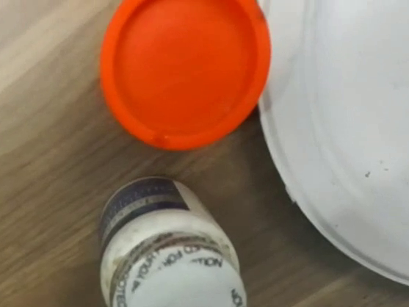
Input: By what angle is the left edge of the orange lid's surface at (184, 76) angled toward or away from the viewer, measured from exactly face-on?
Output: 7° toward the viewer.
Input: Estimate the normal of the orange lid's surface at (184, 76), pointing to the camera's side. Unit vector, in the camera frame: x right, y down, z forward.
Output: x=0.15, y=0.13, z=-0.98
